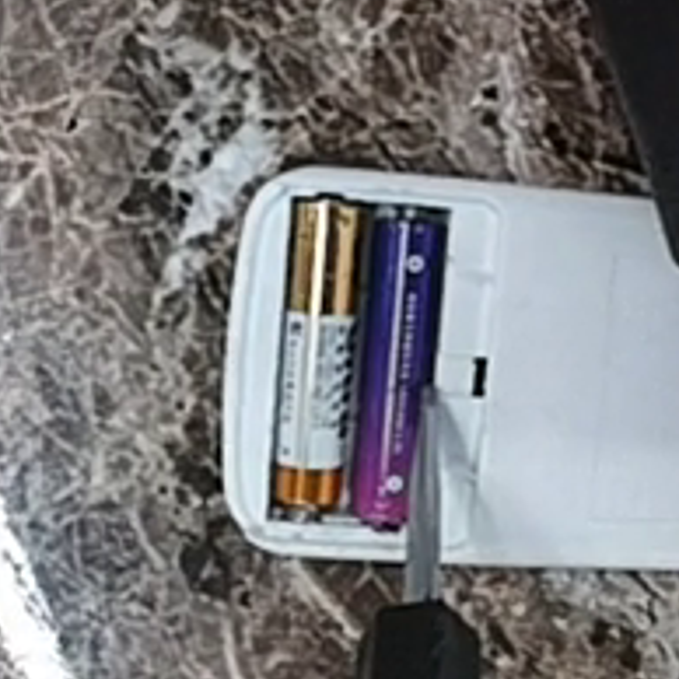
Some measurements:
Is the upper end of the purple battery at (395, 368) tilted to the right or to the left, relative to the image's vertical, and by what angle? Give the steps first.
Ends: upper (414, 210); lower (375, 526)
Result: 7 degrees right
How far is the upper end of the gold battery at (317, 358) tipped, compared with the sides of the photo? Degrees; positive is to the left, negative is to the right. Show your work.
Ends: upper (327, 200); lower (307, 516)
Result: -4
